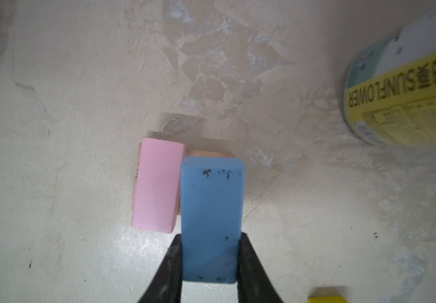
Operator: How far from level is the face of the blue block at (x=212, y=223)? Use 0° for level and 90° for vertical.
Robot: 11 degrees.
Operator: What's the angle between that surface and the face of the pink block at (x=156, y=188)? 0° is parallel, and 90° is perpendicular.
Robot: 11 degrees.
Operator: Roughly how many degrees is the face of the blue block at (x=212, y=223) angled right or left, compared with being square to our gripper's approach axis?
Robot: Left by 1 degree.
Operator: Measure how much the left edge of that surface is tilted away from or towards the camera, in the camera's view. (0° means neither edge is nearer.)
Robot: Towards by 1 degree.
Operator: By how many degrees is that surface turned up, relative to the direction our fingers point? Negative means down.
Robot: 14
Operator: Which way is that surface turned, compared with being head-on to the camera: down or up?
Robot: Down.
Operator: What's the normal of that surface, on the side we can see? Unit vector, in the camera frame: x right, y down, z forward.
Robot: [0.04, 0.23, -0.97]
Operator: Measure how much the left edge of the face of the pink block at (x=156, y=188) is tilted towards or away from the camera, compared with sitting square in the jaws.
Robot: Away by 1 degree.
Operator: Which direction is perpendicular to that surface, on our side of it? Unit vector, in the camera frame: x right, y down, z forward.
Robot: [0.04, 0.04, -1.00]
